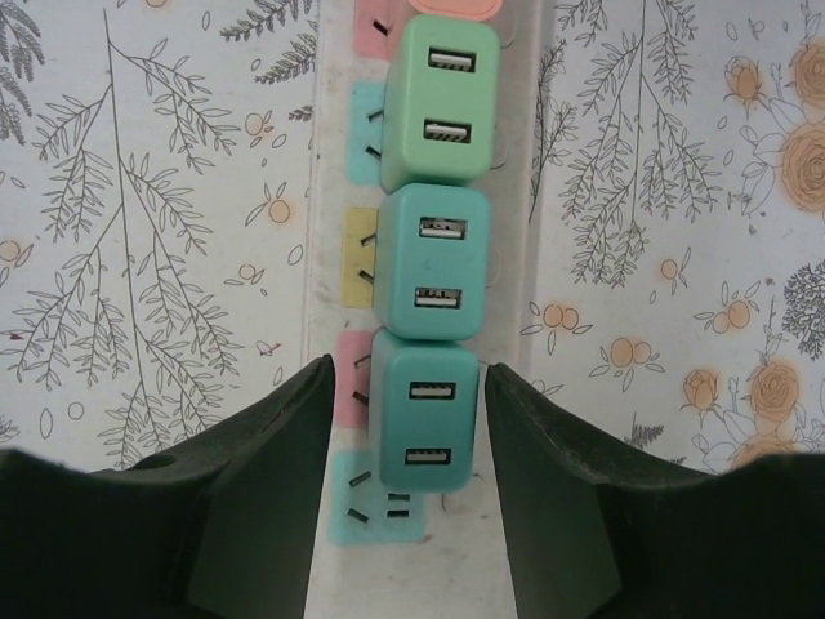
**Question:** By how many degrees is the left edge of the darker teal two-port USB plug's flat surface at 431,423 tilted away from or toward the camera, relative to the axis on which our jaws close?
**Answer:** toward by 9 degrees

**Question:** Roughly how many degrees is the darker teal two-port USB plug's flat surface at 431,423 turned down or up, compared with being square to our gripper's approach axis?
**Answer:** up by 44 degrees

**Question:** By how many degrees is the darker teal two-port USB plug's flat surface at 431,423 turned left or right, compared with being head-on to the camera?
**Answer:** right by 11 degrees

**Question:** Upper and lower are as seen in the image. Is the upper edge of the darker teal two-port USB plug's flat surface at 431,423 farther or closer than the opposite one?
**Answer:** closer

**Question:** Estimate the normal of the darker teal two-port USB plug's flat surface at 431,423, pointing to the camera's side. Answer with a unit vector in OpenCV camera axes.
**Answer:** (0.15, 0.10, -0.98)

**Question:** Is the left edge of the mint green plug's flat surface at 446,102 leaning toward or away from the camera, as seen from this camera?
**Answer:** toward

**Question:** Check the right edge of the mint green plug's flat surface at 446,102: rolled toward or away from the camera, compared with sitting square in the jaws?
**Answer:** away

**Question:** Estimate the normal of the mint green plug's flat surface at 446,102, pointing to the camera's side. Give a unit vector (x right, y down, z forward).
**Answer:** (0.15, 0.06, -0.99)

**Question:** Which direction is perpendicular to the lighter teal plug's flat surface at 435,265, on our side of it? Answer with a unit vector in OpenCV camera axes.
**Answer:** (0.15, 0.09, -0.98)

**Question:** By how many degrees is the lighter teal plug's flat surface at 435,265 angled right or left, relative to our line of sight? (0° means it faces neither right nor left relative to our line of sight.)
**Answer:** right by 11 degrees

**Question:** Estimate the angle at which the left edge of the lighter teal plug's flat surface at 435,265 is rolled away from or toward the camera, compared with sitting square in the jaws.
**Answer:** toward by 9 degrees

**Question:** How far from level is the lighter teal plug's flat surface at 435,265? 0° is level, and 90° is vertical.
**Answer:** 1 degree

